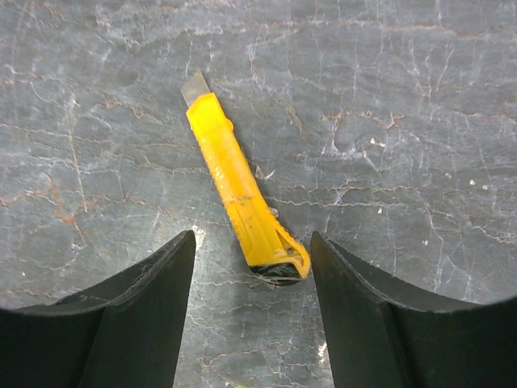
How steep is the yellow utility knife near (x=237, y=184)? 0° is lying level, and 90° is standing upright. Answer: 2°.
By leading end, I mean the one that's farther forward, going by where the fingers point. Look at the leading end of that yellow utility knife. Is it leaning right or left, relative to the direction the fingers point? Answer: Left.
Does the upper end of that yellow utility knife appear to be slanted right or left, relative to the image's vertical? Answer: Left.
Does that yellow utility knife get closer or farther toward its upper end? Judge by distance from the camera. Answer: Farther.
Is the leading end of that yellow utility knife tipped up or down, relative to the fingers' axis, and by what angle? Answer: Up by 26°.
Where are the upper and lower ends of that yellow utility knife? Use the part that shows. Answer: (x=188, y=76) and (x=285, y=287)
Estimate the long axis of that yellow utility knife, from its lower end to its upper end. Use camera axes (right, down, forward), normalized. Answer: (-0.41, -0.88, 0.23)
